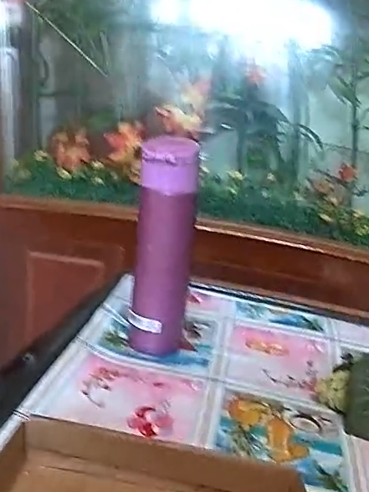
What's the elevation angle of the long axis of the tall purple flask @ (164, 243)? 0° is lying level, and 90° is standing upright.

89 degrees.

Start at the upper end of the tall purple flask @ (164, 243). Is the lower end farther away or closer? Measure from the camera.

Farther away.

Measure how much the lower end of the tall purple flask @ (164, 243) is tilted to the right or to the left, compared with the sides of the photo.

4 degrees to the left.

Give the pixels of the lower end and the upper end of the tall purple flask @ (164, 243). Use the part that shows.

(153, 357) and (168, 129)

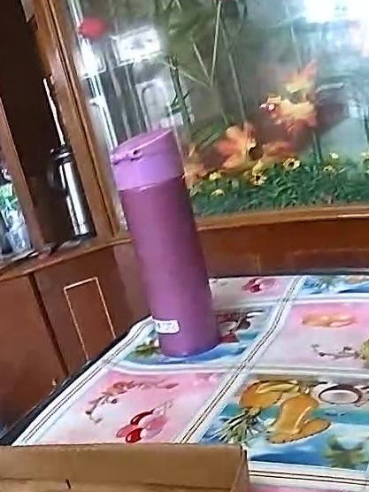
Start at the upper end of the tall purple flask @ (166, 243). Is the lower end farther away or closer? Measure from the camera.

Farther away.

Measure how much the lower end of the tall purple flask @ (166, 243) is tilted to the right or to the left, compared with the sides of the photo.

14 degrees to the right.

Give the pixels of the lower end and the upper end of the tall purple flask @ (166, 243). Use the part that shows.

(194, 355) and (138, 133)

